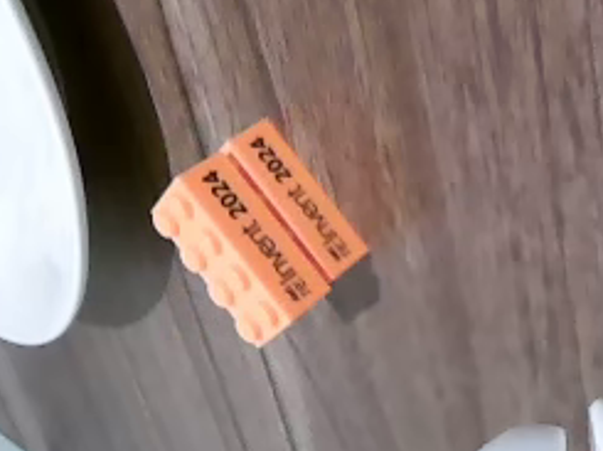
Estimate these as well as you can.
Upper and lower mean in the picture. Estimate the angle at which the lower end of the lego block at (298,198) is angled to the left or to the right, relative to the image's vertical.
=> Right by 38°.
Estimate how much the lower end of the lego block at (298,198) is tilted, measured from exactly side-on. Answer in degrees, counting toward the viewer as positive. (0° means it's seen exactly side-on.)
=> 5
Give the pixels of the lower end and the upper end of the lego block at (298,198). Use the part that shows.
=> (351,266) and (244,130)
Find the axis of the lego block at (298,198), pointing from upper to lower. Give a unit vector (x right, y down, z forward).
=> (0.61, 0.79, -0.07)
